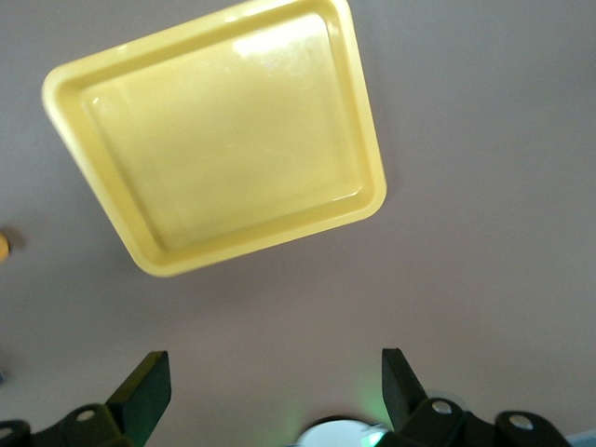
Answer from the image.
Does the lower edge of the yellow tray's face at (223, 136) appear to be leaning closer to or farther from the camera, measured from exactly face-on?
Farther.
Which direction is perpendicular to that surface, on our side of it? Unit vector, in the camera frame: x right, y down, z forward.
(0.05, 0.42, -0.91)
